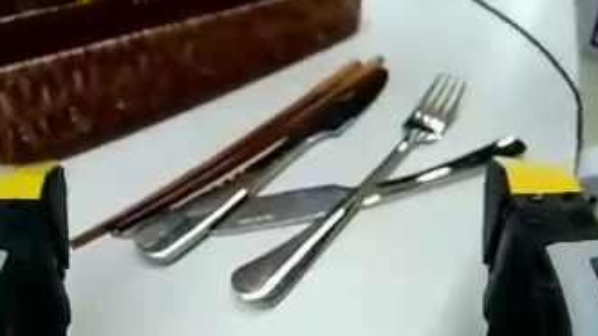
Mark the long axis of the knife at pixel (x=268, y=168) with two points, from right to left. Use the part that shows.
(x=386, y=72) and (x=141, y=252)
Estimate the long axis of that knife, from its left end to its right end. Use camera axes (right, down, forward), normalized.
(0.59, -0.50, 0.64)
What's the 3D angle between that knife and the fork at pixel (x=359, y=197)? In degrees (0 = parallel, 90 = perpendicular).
3 deg.
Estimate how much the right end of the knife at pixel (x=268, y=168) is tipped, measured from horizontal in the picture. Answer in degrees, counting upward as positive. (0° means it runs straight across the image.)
36
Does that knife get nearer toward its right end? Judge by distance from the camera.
No.
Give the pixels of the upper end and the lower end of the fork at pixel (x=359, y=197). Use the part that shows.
(x=459, y=78) and (x=242, y=298)
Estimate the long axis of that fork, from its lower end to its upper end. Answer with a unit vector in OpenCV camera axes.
(0.62, -0.47, 0.63)
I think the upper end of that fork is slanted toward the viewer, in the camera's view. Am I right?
No.
